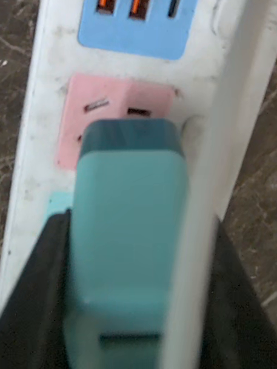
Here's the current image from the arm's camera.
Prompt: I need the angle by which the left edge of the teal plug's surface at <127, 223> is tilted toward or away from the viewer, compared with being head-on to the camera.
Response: 0 degrees

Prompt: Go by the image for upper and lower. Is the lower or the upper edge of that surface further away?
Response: upper

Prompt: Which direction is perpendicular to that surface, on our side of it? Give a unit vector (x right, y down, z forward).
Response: [0.02, -0.58, -0.81]

